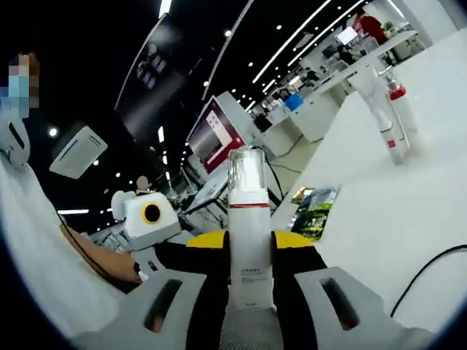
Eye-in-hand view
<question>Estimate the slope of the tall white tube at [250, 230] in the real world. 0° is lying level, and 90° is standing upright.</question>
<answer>43°</answer>
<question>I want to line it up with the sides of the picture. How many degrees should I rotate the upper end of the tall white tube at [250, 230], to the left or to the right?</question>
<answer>Turn it 2° to the right</answer>
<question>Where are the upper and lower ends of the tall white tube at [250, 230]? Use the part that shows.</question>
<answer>[247, 149] and [253, 309]</answer>
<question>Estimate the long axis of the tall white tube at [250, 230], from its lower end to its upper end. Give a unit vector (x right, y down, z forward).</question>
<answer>x=-0.01, y=-0.96, z=0.27</answer>
